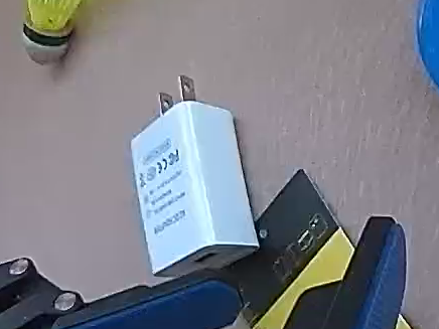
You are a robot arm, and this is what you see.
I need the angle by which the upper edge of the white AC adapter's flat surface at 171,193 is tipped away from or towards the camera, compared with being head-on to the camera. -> 6 degrees away.
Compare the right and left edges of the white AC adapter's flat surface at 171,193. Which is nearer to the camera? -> Right.
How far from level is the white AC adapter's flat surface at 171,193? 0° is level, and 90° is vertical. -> 1 degree.
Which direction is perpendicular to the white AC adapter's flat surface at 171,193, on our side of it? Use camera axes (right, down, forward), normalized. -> x=-0.75, y=-0.10, z=-0.65
